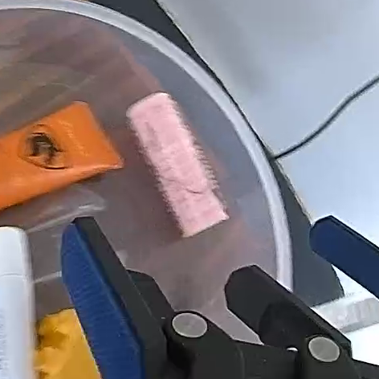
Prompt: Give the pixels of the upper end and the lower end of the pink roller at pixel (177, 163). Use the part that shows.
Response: (145, 97) and (207, 230)

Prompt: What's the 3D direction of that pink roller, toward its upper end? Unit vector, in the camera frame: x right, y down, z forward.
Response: (-0.44, -0.90, 0.05)

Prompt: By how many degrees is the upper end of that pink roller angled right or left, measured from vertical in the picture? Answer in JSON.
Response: {"direction": "left", "degrees": 25}

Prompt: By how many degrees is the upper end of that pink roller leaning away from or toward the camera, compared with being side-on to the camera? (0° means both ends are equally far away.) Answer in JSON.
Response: {"direction": "away", "degrees": 6}

